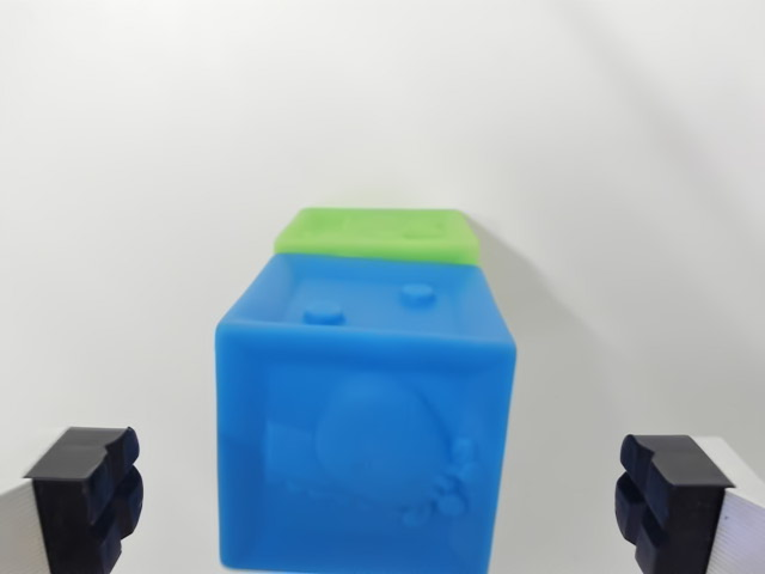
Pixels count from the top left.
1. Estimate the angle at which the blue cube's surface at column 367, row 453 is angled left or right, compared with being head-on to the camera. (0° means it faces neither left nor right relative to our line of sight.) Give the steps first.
Normal (right, down, forward): x=-0.02, y=0.25, z=-0.97
Result: 3° left.
